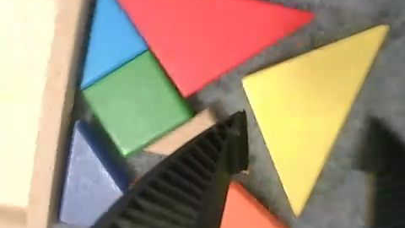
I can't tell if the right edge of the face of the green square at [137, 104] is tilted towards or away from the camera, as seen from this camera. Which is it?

Towards

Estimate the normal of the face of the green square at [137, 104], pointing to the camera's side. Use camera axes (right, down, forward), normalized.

(-0.15, 0.21, -0.97)

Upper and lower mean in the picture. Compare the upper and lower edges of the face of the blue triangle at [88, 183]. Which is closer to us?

Upper

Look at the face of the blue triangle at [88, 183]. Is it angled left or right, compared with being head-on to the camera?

Left

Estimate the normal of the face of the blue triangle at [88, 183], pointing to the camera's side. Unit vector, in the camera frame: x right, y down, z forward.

(-0.15, 0.25, -0.96)

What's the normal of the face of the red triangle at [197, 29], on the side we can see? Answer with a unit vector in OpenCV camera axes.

(-0.15, 0.25, -0.96)

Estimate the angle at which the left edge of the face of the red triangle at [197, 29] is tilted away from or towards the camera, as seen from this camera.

Away by 9°

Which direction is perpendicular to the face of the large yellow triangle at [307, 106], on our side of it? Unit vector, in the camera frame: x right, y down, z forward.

(-0.14, 0.24, -0.96)

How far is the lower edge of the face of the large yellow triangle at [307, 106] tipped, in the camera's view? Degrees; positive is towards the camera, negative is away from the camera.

-13

